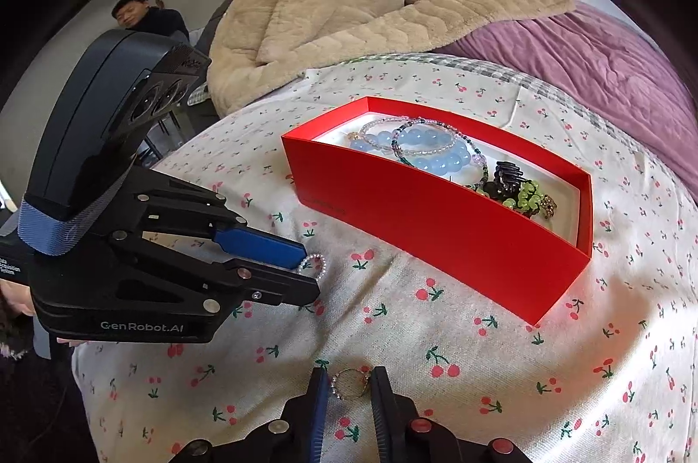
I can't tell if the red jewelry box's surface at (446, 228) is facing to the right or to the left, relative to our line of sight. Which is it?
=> left
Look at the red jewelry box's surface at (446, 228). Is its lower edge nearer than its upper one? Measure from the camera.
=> no
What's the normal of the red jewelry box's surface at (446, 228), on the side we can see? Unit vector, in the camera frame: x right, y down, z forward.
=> [-0.63, 0.57, -0.52]
